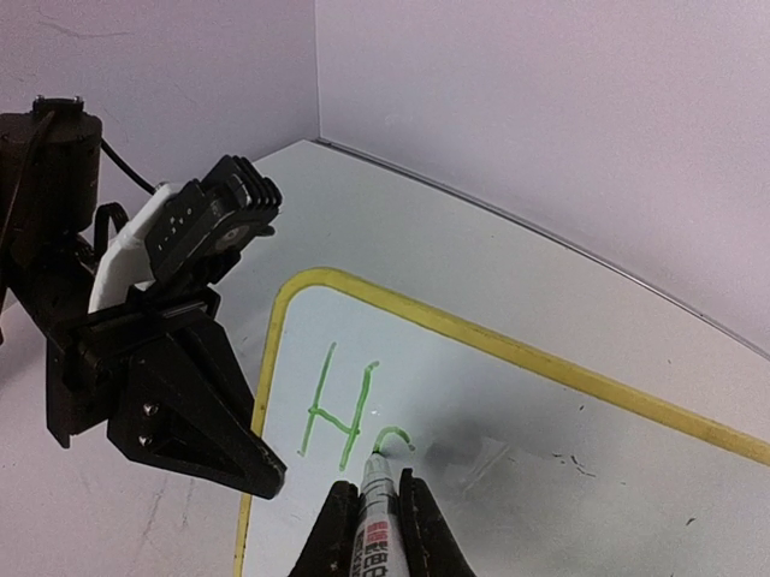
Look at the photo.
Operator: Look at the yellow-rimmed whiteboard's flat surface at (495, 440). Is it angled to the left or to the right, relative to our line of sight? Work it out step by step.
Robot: Normal (right, down, forward): x=-0.39, y=0.15, z=-0.91
Result: left
